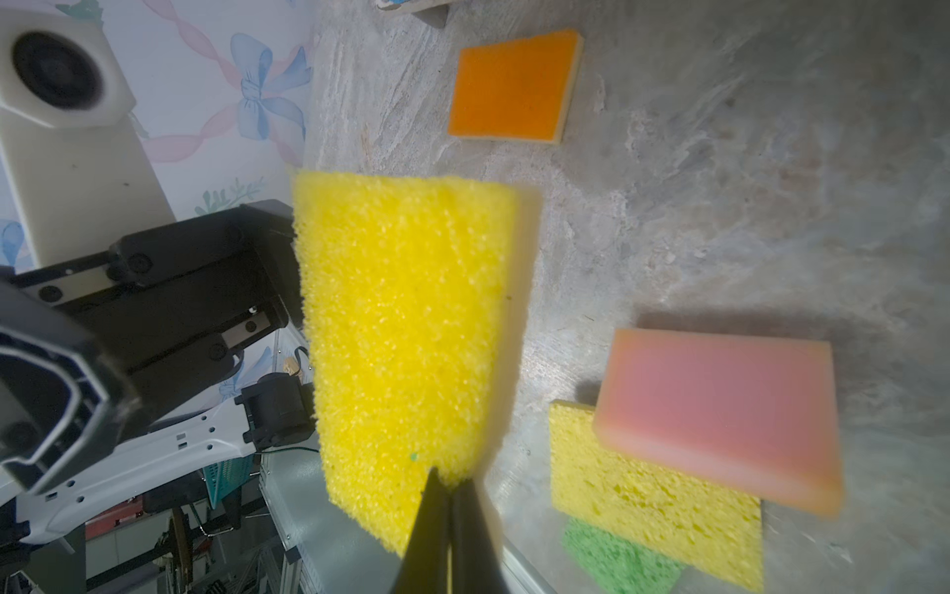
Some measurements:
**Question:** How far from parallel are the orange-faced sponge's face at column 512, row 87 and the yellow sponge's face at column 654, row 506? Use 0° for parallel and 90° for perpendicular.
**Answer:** 7°

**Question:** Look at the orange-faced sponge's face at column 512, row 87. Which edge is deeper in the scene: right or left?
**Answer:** left

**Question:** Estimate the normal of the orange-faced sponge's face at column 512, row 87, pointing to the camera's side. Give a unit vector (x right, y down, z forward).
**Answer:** x=-0.64, y=0.12, z=-0.76

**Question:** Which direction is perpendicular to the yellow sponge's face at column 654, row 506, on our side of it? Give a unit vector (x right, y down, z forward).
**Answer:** x=-0.63, y=-0.01, z=-0.77

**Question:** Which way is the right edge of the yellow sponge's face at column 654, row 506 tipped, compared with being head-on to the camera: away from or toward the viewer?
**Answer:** toward

